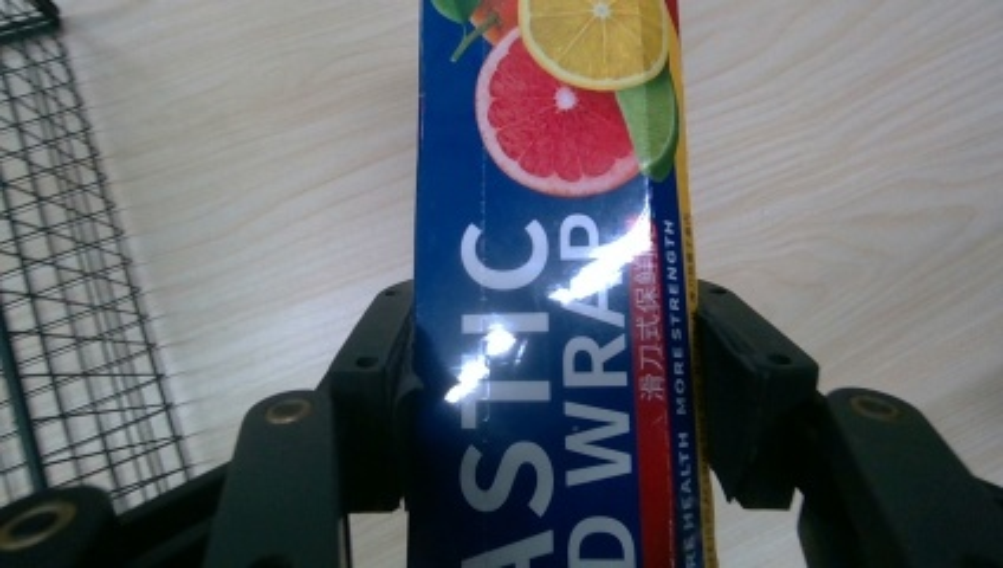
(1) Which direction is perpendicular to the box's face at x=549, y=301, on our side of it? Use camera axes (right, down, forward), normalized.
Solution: [-0.04, -0.17, -0.98]
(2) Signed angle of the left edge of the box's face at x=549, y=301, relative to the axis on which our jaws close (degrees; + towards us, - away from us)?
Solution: -2
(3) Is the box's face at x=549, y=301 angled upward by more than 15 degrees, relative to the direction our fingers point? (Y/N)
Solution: Y
